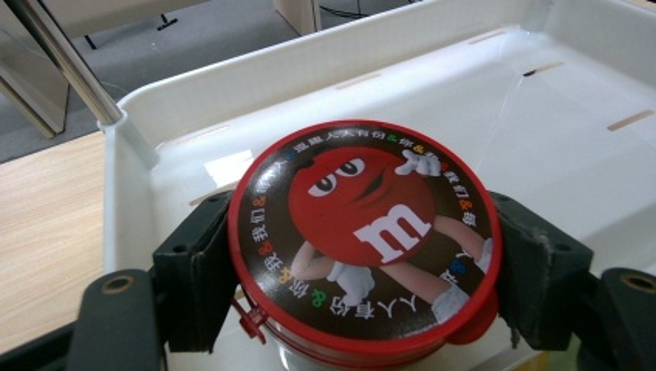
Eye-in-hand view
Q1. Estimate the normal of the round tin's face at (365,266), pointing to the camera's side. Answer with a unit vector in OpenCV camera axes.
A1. (0.02, -0.58, -0.82)

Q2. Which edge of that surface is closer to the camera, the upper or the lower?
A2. the lower edge

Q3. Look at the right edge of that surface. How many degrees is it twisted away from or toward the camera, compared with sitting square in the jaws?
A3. away from the camera by 1°

